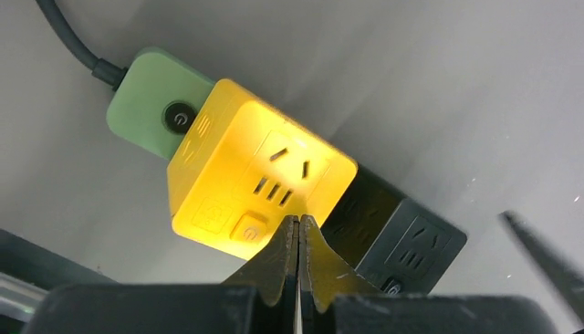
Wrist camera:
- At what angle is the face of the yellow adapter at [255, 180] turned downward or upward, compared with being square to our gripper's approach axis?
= up by 27°
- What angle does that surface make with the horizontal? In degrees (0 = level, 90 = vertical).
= 1°
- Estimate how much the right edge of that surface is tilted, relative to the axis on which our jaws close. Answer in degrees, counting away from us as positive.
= 20
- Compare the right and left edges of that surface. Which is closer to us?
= left
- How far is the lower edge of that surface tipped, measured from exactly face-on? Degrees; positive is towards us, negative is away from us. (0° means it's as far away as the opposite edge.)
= -22
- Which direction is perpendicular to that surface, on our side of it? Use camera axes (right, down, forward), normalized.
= (0.32, 0.34, -0.88)
